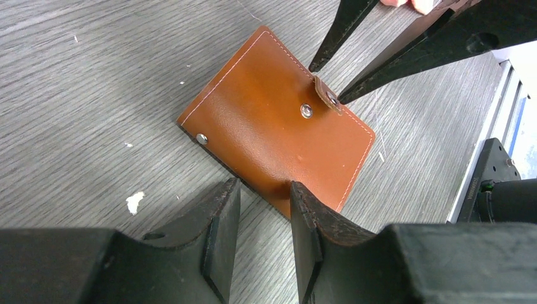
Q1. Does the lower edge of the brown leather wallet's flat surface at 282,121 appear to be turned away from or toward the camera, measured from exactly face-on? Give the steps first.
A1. Normal (right, down, forward): x=0.43, y=-0.12, z=-0.90
Result: Toward

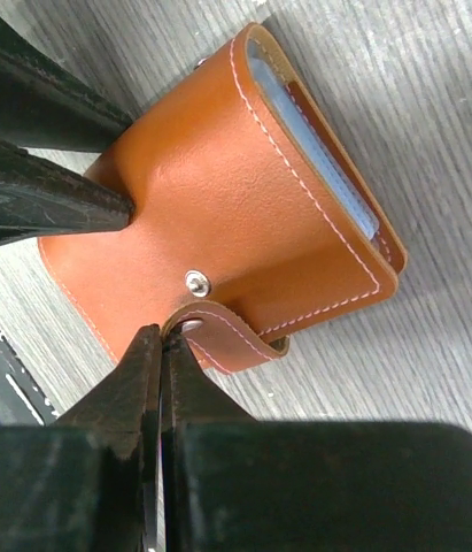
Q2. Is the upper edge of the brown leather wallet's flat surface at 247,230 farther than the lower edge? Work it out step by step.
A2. Normal (right, down, forward): x=-0.45, y=0.47, z=-0.76
Result: No

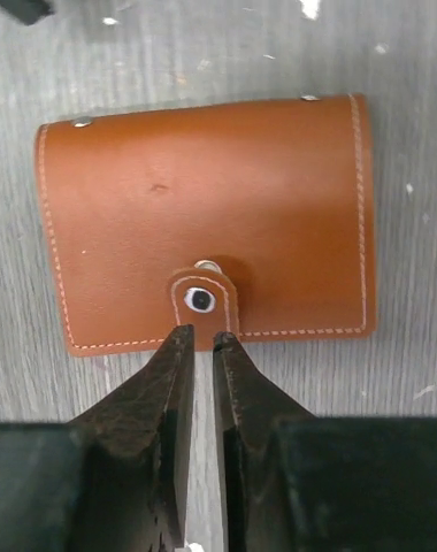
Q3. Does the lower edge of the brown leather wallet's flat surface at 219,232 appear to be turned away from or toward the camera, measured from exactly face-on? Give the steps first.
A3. Normal (right, down, forward): x=-0.13, y=0.24, z=-0.96
Result: Away

